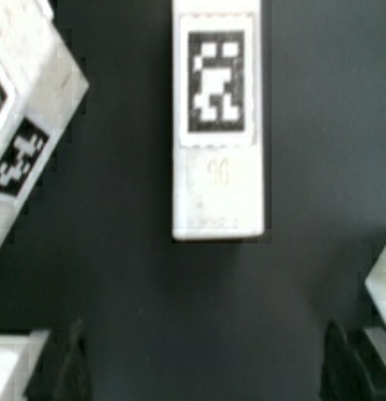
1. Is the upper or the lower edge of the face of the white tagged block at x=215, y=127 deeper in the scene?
upper
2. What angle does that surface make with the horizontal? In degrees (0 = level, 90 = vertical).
0°
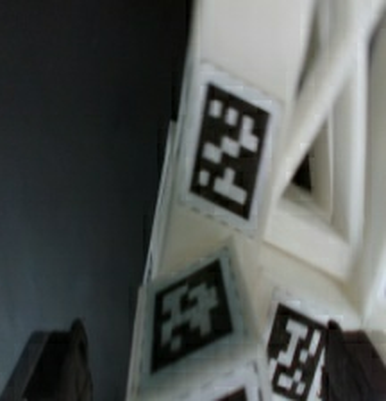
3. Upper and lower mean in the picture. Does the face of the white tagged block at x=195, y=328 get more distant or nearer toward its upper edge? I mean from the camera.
more distant
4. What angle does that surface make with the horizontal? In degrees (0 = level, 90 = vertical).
89°
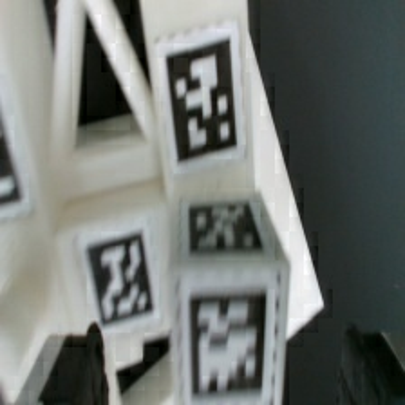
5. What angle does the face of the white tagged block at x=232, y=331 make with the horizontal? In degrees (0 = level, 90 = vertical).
1°
